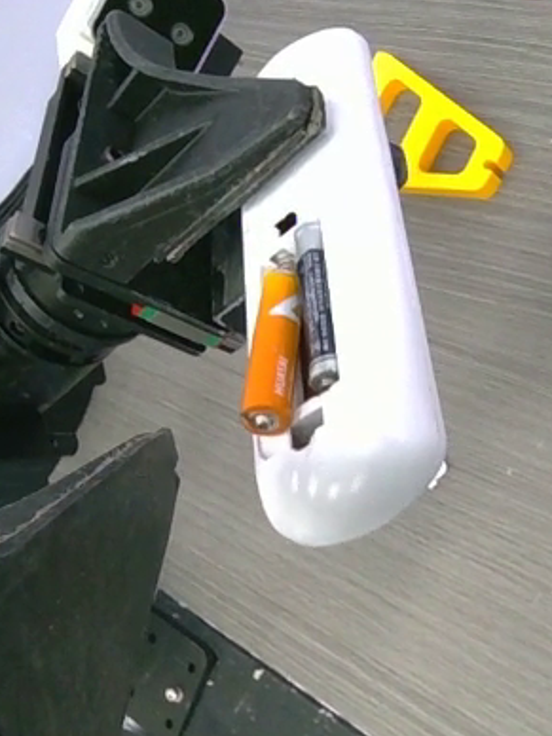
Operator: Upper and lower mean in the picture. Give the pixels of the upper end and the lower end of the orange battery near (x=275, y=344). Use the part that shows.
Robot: (x=285, y=253) and (x=266, y=435)
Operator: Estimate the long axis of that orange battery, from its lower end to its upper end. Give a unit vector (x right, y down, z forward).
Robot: (0.08, -0.82, 0.56)
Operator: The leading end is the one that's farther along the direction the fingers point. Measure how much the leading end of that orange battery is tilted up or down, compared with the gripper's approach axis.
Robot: 5° up
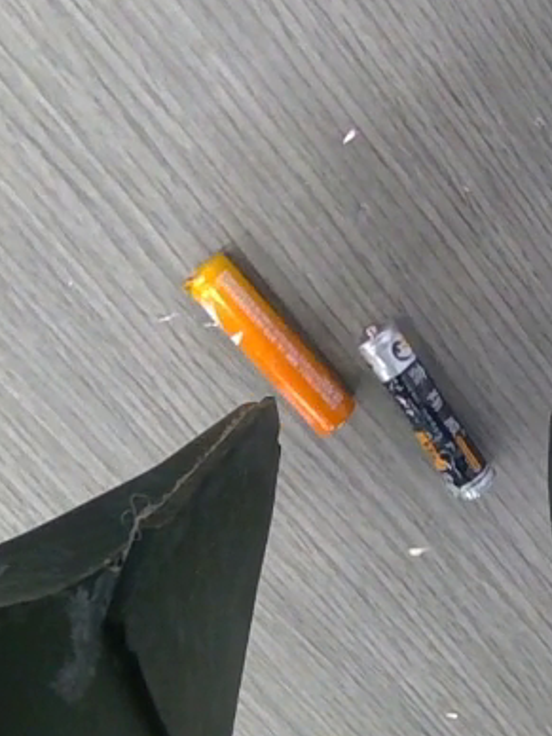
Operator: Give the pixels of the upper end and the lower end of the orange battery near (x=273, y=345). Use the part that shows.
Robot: (x=201, y=265) and (x=343, y=422)
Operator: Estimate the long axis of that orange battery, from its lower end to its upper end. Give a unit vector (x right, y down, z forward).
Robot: (-0.67, -0.74, -0.09)
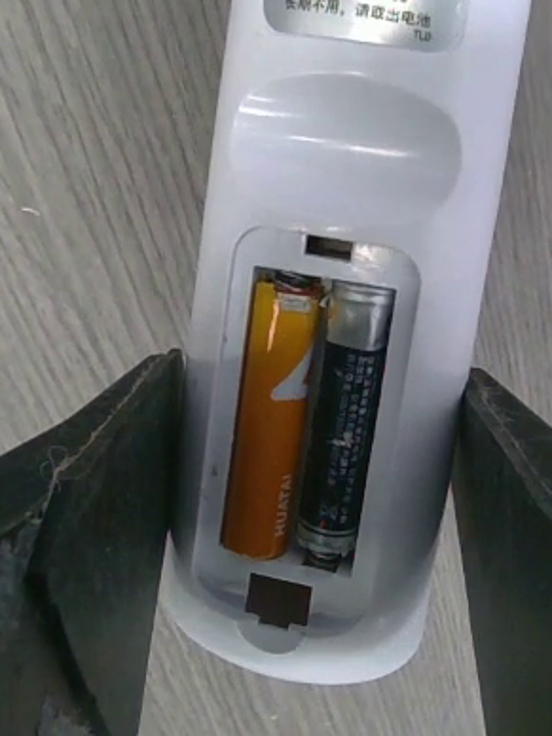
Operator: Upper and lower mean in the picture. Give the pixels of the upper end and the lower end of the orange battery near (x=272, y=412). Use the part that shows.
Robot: (x=290, y=273) and (x=253, y=558)
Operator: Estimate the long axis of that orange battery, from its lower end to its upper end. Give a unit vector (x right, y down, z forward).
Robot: (0.12, -0.95, -0.28)
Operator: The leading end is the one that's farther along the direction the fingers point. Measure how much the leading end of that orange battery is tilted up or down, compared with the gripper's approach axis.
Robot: 50° up
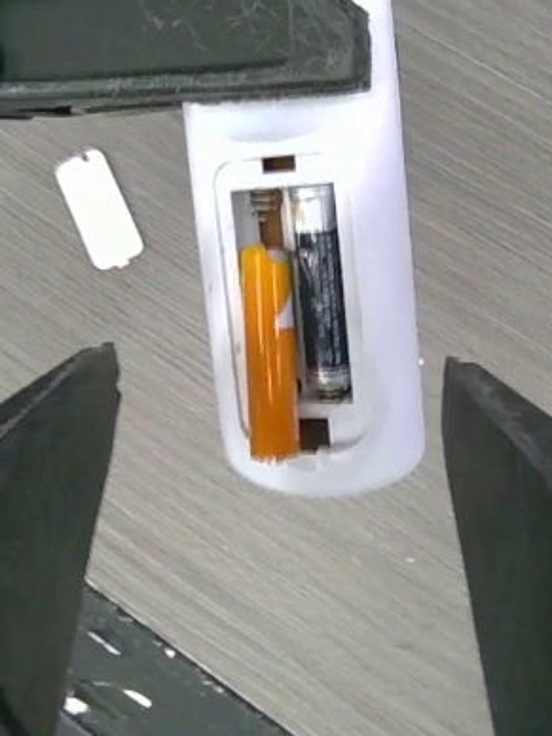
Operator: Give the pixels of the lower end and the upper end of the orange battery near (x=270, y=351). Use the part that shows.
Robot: (x=273, y=460) and (x=267, y=245)
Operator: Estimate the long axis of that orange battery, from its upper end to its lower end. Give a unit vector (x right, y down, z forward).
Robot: (0.03, 0.97, 0.25)
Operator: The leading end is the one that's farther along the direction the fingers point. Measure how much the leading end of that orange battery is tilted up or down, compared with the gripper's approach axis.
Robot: 48° up
